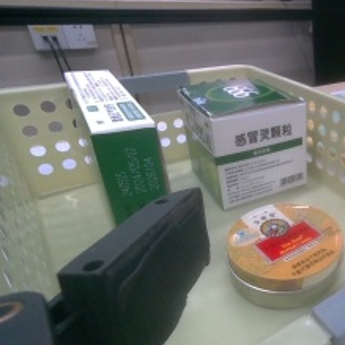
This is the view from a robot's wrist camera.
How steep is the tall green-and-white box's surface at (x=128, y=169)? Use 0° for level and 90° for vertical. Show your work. Normal (right, down, forward): [0.22, 0.44, -0.87]
Up: [-0.16, -0.85, -0.49]
Result: 89 deg
